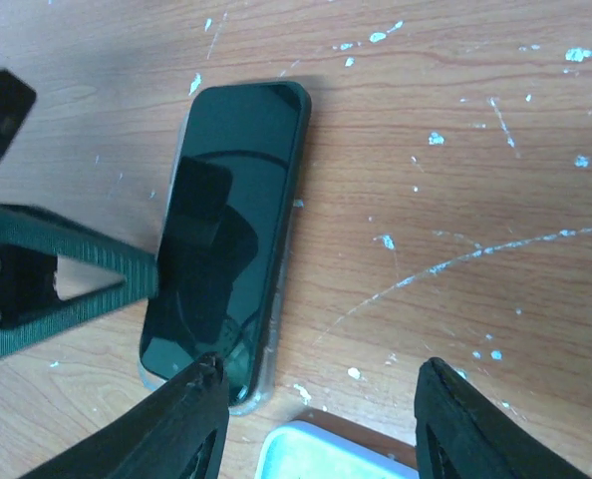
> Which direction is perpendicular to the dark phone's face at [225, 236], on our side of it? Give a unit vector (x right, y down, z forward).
x=-0.49, y=-0.14, z=-0.86
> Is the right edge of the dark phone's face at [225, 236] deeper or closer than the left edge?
Closer
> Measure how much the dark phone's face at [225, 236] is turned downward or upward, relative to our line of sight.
Up by 11 degrees
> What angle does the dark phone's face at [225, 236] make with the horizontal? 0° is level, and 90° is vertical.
1 degree
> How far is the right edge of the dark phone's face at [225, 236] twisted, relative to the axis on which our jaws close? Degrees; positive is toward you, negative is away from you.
25
